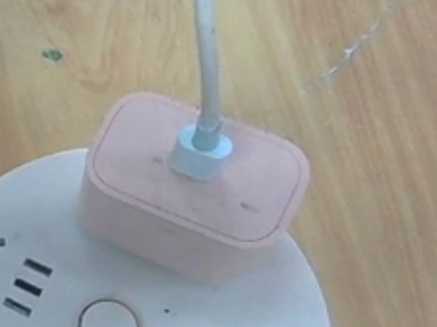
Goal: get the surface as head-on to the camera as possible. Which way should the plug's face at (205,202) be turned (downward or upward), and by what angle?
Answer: turn it down by 11 deg
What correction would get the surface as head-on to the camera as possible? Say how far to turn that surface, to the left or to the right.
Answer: turn it left by 8 deg
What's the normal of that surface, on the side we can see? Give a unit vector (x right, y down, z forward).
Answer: (0.14, -0.23, -0.96)
